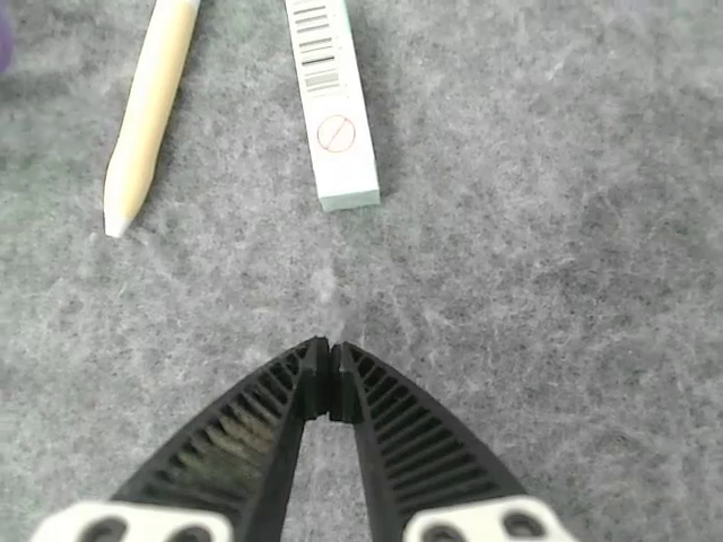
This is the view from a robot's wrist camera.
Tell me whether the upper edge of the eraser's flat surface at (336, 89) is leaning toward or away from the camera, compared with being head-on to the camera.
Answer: away
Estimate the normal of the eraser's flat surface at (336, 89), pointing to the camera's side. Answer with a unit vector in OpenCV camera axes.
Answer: [-0.08, -0.13, -0.99]
